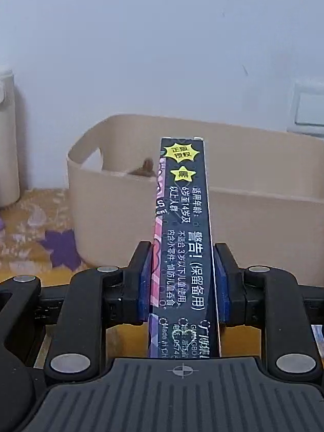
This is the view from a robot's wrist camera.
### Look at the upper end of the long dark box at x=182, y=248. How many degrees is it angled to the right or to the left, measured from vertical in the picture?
0°

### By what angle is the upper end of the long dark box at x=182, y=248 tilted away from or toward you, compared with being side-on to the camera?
43° away

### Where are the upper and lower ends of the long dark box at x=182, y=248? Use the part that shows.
x=182, y=138 and x=181, y=359

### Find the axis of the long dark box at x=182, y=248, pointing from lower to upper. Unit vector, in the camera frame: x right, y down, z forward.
x=0.04, y=-0.72, z=0.70

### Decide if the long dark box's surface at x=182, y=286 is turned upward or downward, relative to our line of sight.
Up

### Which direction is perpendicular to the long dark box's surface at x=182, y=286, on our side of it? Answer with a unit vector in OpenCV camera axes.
x=-0.03, y=-0.69, z=-0.72

